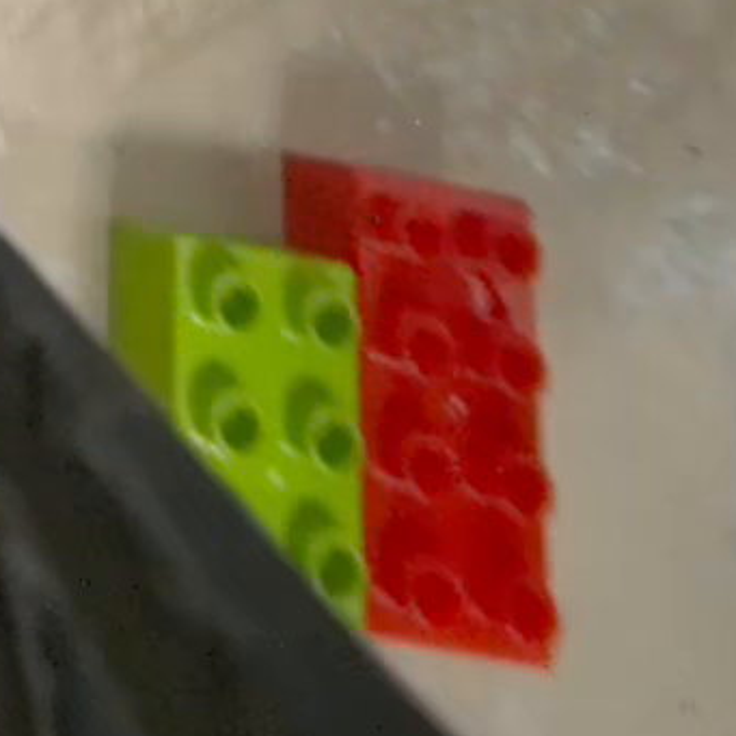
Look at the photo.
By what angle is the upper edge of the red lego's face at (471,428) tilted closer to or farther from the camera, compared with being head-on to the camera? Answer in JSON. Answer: {"direction": "closer", "degrees": 9}
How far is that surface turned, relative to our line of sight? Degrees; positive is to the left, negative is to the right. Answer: -37
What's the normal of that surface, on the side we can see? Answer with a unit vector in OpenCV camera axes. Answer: (0.56, 0.12, -0.82)
